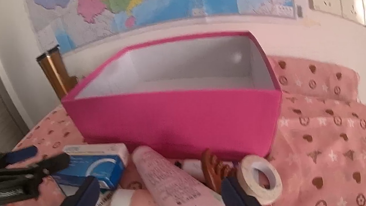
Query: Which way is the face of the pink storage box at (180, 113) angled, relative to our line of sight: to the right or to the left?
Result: left
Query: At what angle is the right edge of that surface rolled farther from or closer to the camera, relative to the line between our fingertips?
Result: closer by 20 degrees
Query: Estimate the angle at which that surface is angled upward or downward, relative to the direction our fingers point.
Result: down by 32 degrees
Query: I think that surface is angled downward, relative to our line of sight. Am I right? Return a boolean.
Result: true
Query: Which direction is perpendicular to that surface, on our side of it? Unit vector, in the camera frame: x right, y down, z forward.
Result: x=-0.24, y=0.57, z=-0.79
